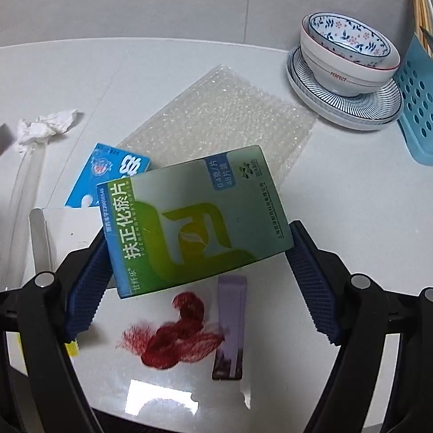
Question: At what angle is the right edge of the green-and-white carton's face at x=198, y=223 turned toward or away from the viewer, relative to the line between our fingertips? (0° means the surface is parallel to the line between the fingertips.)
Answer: away by 4 degrees

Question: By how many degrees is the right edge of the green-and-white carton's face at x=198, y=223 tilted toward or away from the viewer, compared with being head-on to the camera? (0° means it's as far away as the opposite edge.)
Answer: away by 3 degrees

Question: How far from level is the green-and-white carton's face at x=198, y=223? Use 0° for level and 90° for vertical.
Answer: 12 degrees

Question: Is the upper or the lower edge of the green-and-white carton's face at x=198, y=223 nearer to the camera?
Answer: lower

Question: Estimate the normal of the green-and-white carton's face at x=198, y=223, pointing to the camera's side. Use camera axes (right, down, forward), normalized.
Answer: [0.12, -0.20, -0.97]

